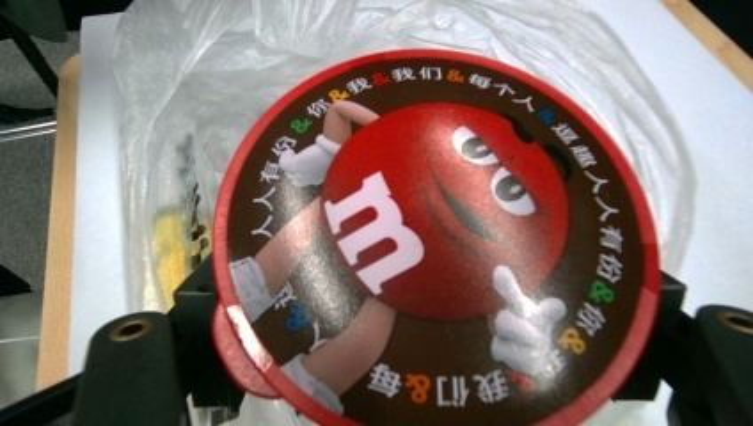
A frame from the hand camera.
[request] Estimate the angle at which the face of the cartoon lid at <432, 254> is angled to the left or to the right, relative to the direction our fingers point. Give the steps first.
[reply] Normal (right, down, forward): [0.00, -0.41, -0.91]
Fingers: [-0.01, -0.31, 0.95]
Result: 1 degree to the left
